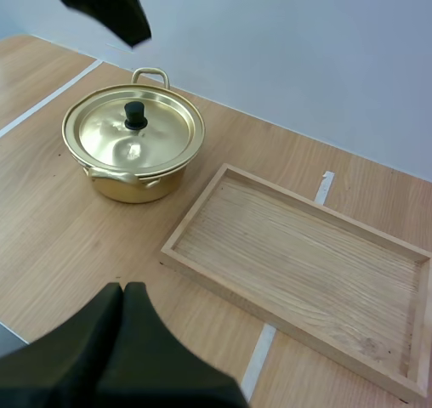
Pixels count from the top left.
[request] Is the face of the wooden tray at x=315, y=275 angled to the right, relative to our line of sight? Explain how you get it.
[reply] Normal (right, down, forward): [0.15, -0.61, -0.77]
Result: yes
